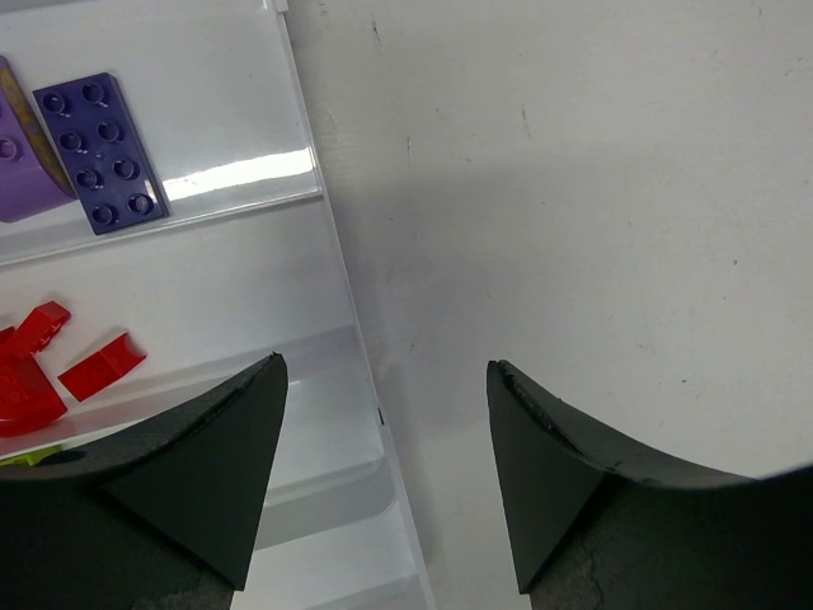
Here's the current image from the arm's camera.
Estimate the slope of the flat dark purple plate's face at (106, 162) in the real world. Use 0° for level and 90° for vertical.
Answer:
5 degrees.
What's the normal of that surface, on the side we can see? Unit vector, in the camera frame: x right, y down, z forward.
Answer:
[0.26, 0.15, -0.95]
